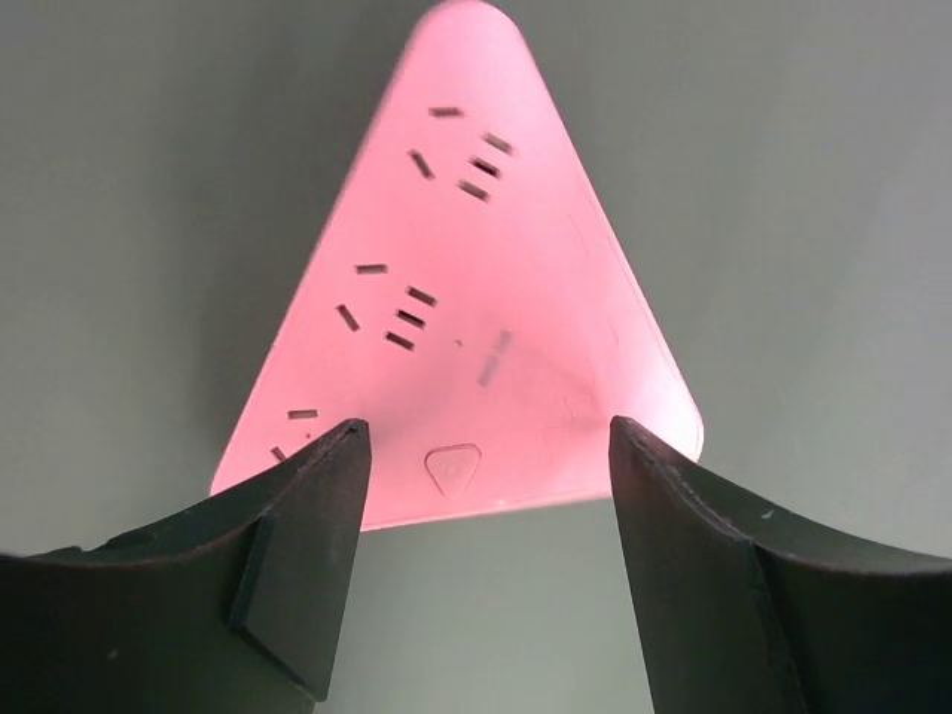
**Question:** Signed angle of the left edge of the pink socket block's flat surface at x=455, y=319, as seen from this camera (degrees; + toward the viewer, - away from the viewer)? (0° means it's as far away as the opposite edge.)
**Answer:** 1

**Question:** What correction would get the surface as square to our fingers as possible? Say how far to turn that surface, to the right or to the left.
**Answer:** turn it 6 degrees to the left

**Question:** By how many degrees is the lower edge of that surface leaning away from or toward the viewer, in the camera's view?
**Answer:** 11 degrees away from the viewer

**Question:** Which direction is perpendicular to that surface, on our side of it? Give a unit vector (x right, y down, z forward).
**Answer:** [0.06, 0.26, -0.96]

